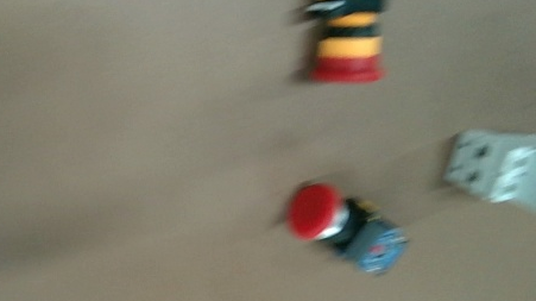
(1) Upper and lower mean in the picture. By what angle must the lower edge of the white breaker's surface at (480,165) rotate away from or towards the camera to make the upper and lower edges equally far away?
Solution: Turn it 3 degrees away from the camera.
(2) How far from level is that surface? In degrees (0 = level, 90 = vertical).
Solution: 89 degrees.
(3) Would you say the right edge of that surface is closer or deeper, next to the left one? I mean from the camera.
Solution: Closer.
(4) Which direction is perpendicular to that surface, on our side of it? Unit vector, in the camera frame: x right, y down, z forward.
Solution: (-0.91, -0.04, -0.40)
